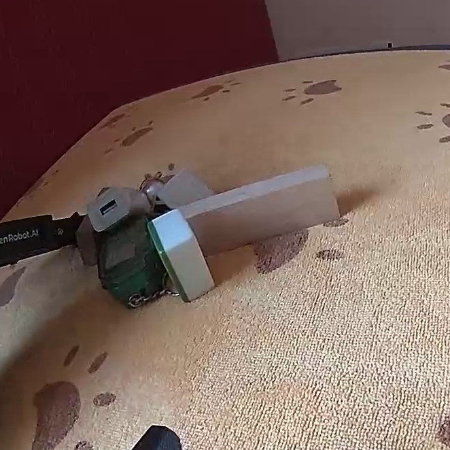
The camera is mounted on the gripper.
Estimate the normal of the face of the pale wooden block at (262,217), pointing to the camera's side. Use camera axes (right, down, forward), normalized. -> x=-0.02, y=0.55, z=-0.84
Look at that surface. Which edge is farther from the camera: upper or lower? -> lower
